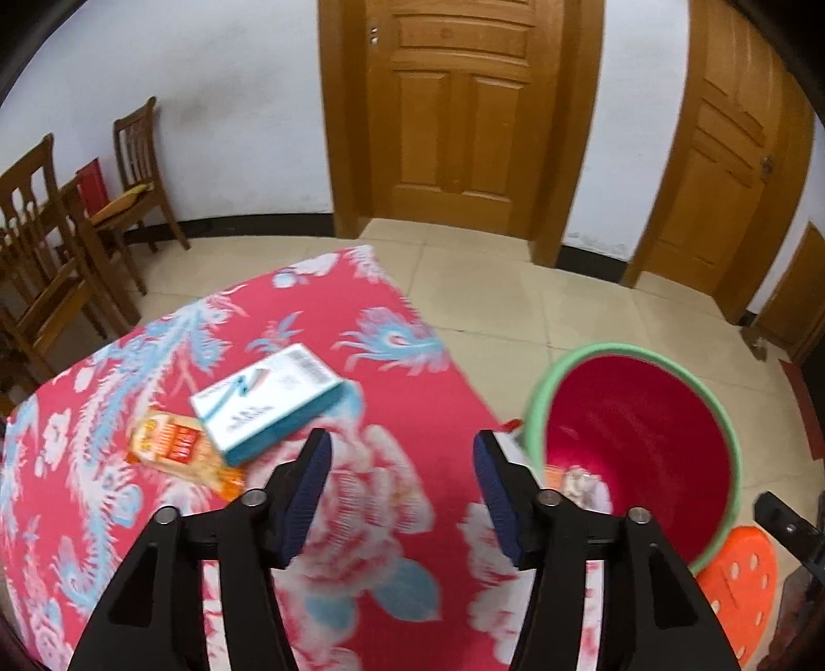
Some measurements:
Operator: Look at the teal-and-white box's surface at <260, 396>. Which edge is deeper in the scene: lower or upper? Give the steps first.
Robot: Normal (right, down, forward): x=0.19, y=-0.78, z=-0.60
Result: Upper.
